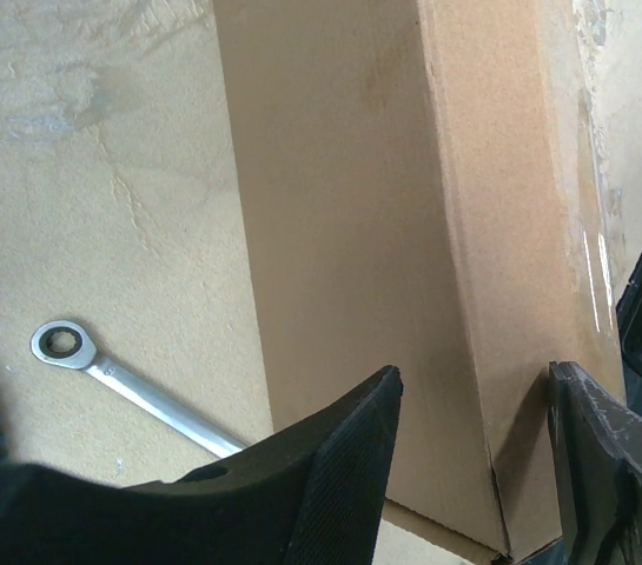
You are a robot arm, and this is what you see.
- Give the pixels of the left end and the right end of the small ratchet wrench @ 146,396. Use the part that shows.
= 39,328 and 238,456
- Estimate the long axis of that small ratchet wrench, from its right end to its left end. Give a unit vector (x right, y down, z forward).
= (-0.70, -0.68, -0.23)
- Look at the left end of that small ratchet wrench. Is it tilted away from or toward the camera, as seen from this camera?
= toward the camera
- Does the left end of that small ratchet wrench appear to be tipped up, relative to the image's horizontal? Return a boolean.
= true
